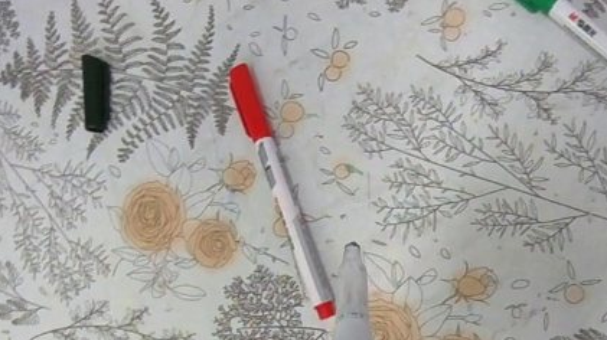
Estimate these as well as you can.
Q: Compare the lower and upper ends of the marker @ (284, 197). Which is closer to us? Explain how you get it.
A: Ends: upper (236, 65); lower (329, 317)
Axis, lower to upper (right, down, forward): (-0.33, -0.89, 0.30)
Result: lower
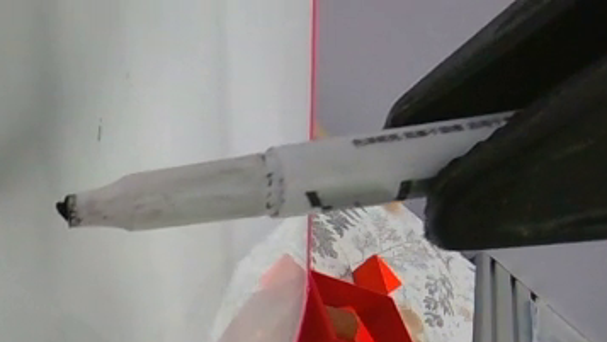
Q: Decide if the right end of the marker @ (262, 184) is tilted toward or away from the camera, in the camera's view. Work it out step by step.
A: Ends: right (510, 148); left (57, 215)
Axis, left to right (right, down, forward): (0.94, -0.09, 0.32)
Result: away
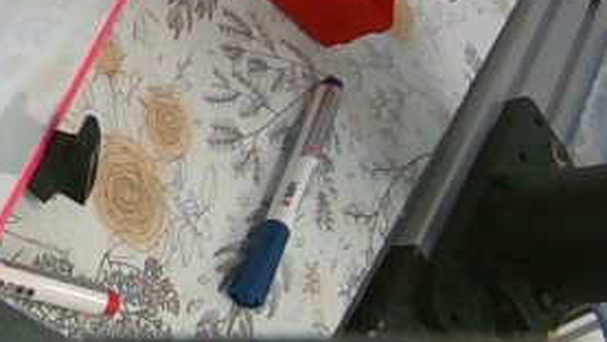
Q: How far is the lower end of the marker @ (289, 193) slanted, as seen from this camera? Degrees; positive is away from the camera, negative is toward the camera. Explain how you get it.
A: Ends: lower (243, 306); upper (336, 78)
Axis, upper to lower (right, down, forward): (-0.23, 0.62, -0.75)
Result: -48
